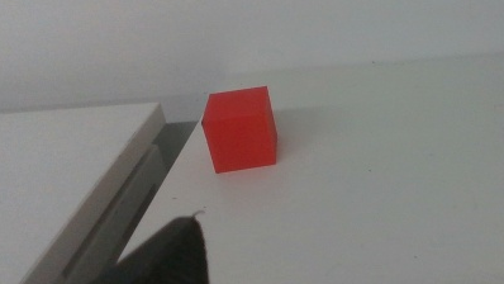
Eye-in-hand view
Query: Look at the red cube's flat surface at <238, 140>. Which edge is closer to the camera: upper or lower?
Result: The upper edge
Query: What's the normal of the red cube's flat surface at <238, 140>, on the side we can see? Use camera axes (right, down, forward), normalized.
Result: (-0.02, 0.58, -0.82)
